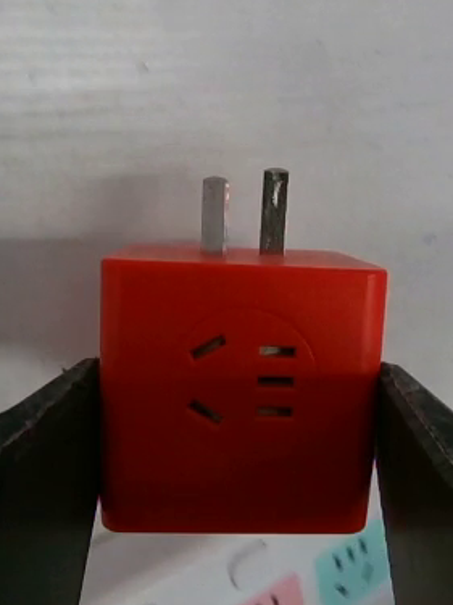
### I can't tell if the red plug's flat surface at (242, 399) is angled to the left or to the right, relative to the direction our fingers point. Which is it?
right

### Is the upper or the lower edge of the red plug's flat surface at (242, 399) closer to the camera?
upper

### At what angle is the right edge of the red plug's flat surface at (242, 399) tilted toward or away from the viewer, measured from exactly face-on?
away by 5 deg

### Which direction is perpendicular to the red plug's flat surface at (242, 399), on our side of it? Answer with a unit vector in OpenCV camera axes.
x=0.05, y=0.15, z=-0.99

